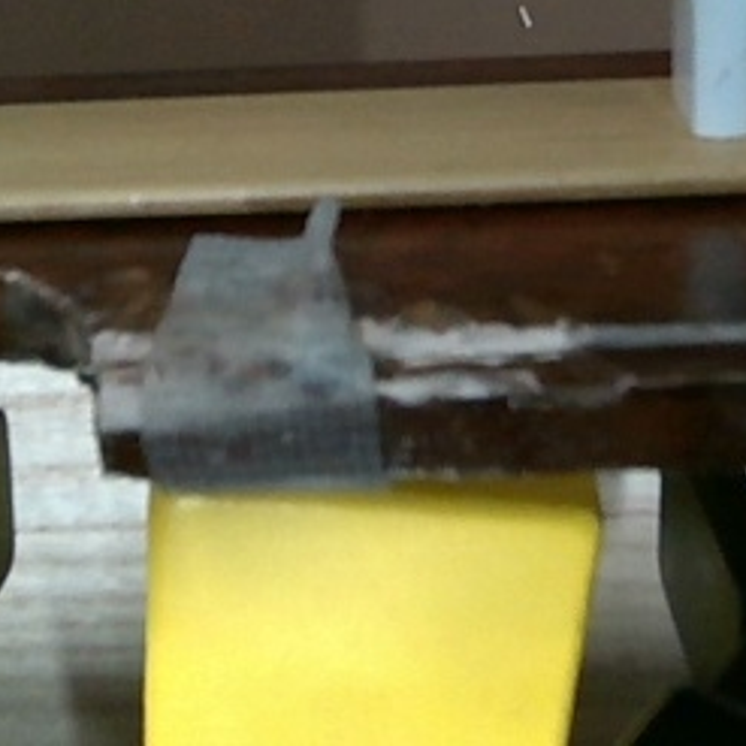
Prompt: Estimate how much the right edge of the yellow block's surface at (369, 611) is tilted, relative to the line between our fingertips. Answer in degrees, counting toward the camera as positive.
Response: 2

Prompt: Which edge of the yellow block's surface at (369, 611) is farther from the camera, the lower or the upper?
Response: lower

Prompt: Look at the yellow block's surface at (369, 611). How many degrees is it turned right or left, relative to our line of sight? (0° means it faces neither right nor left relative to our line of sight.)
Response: left by 5°

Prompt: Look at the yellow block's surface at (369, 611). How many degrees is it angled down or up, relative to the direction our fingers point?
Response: down by 12°

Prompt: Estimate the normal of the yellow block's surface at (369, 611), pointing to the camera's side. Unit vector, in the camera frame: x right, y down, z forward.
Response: x=-0.07, y=0.57, z=-0.82

